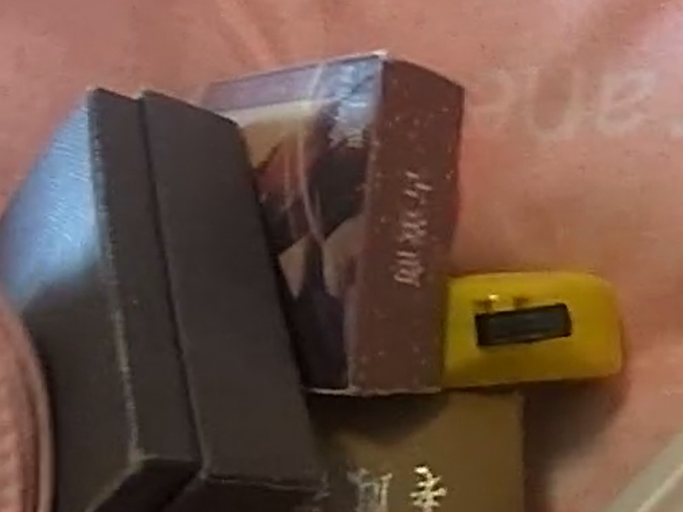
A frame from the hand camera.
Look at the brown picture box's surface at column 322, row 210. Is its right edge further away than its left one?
No.

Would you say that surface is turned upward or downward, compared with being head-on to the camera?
Up.

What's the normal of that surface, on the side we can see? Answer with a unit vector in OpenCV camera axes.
[-0.68, -0.13, -0.72]

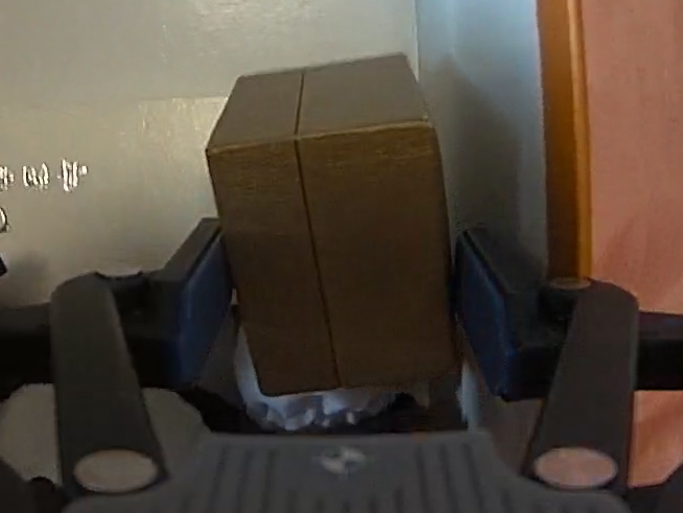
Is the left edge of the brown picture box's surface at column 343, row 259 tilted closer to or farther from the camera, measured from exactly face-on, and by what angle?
Farther by 1 degree.

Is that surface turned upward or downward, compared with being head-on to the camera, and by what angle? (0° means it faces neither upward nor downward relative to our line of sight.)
Down by 20 degrees.

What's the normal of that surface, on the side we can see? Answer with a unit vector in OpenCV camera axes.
[-0.02, 0.34, -0.94]

